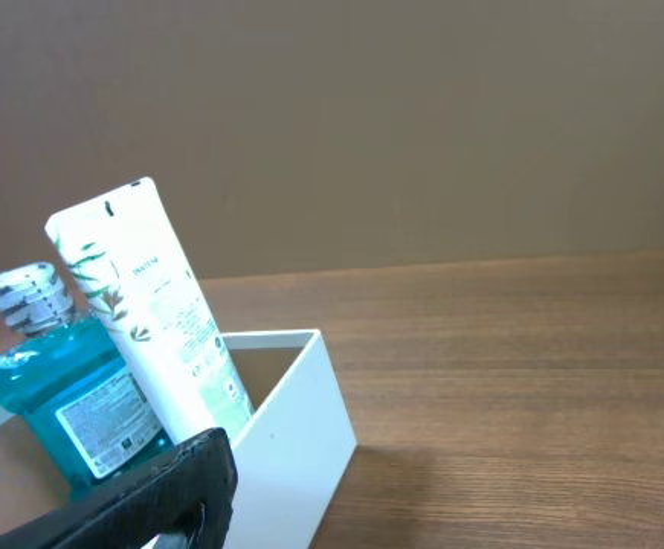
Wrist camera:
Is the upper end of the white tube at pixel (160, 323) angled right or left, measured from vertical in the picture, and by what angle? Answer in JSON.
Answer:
{"direction": "left", "degrees": 29}
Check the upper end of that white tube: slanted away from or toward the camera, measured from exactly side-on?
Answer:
Toward.
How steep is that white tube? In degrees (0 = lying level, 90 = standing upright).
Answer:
82 degrees.
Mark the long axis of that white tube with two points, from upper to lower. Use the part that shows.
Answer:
(89, 193) and (225, 442)
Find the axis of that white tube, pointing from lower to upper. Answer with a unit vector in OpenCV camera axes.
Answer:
(-0.34, -0.90, -0.27)
